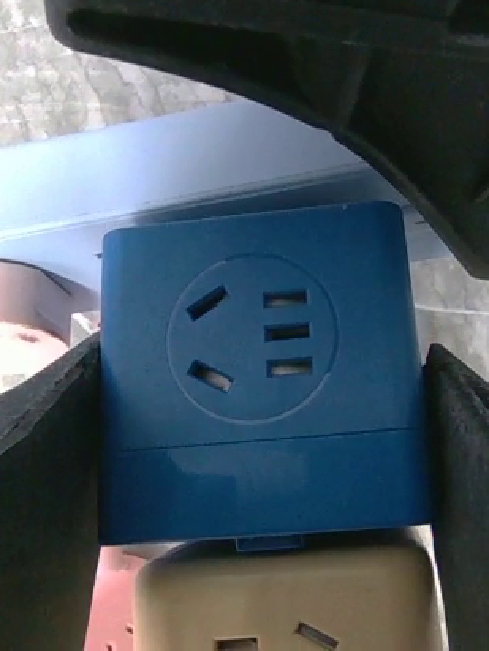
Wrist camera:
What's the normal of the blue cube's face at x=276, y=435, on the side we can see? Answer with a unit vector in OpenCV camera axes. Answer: (-0.15, -0.17, -0.97)
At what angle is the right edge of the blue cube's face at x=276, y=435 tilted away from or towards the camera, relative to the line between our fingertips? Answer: 4 degrees towards
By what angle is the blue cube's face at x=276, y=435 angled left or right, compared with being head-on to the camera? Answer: 6 degrees left
